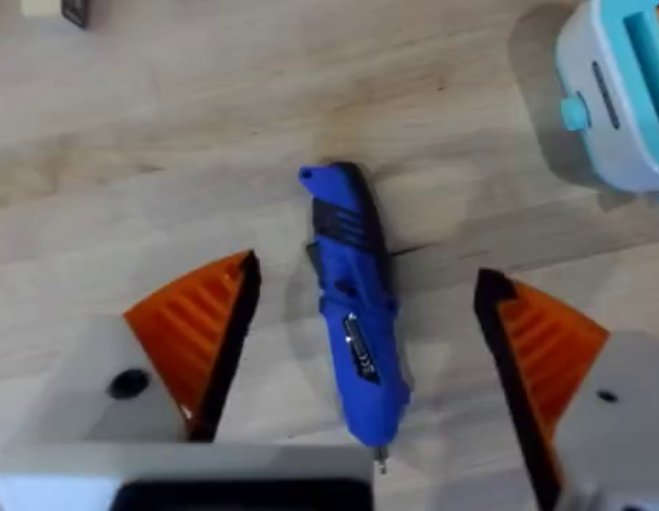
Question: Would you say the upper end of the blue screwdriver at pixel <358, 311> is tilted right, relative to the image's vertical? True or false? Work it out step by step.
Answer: Ends: upper <335, 162>; lower <383, 472>
Result: False.

